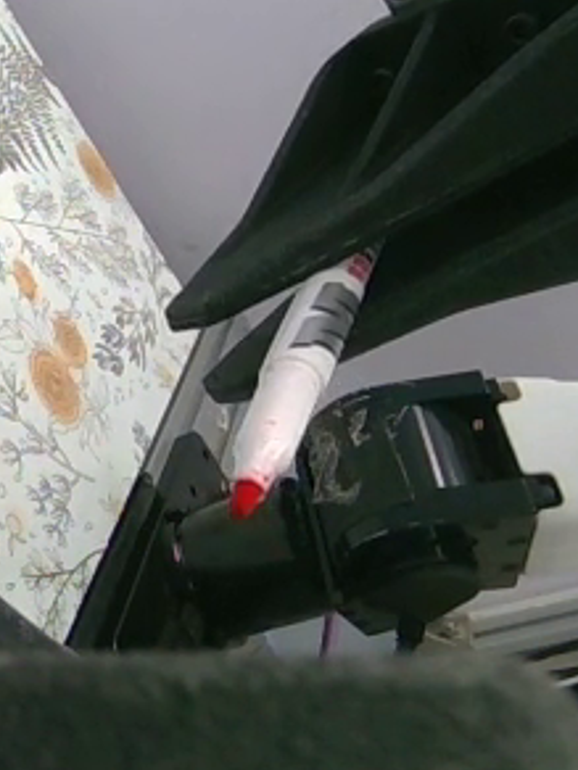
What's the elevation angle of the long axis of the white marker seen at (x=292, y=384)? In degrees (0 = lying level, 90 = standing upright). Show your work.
Ends: lower (x=238, y=519); upper (x=347, y=246)
Axis, upper to lower (right, down, forward): (-0.21, 0.54, -0.81)
Up: (0.88, -0.39, -0.25)
Result: 11°
